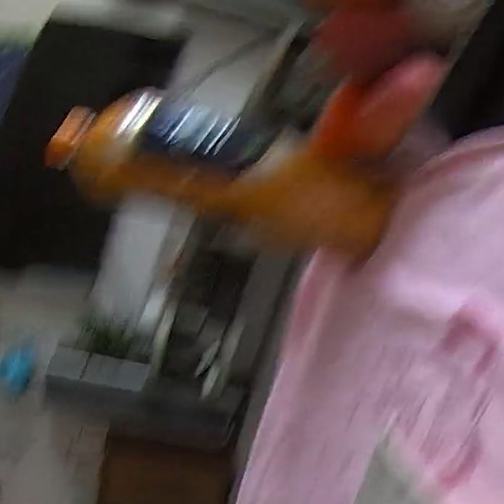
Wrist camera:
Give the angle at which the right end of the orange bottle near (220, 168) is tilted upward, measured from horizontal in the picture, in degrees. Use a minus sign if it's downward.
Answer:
-16
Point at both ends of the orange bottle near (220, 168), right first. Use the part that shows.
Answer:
(385, 227) and (54, 130)
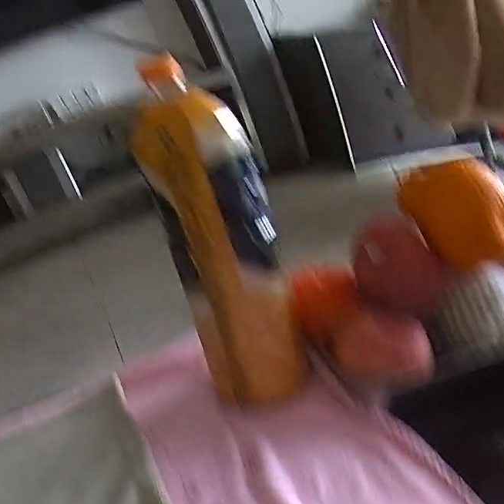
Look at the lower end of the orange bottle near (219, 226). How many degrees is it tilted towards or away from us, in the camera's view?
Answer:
18 degrees away from us
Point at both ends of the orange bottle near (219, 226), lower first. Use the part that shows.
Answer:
(259, 403) and (160, 57)
